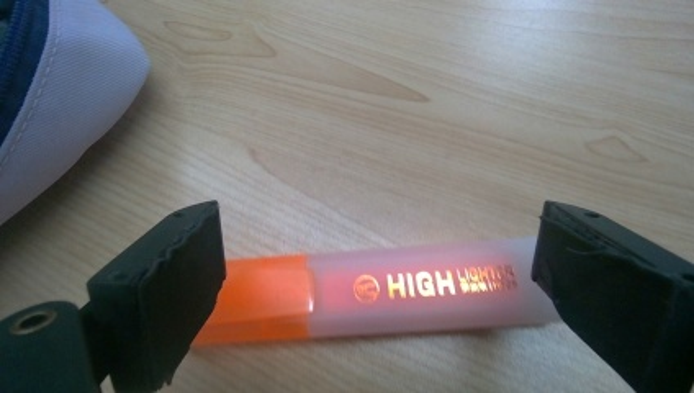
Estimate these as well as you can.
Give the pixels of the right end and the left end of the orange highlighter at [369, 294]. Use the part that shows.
[550, 281] and [195, 304]

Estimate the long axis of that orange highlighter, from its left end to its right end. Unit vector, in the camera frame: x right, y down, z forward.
[1.00, -0.07, -0.02]

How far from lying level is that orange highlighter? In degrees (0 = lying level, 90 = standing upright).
2°

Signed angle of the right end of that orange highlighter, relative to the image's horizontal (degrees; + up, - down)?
4

